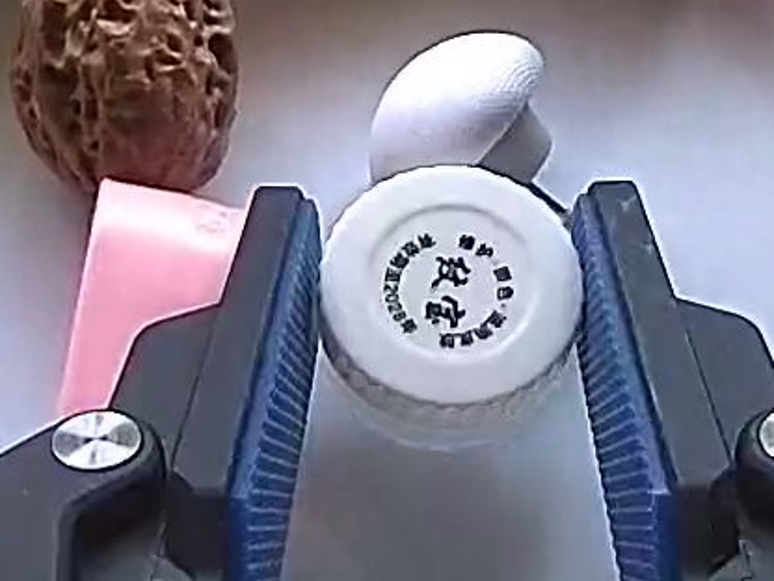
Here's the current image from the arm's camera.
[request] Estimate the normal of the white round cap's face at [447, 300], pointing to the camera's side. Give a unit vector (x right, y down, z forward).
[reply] (-0.05, -0.25, -0.97)
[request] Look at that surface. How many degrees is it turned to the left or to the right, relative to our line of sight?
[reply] 0 deg.
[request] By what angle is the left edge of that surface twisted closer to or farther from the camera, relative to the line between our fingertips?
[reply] Farther by 1 deg.
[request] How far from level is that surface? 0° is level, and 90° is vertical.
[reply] 7 deg.
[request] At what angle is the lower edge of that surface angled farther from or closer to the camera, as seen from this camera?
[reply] Closer by 14 deg.
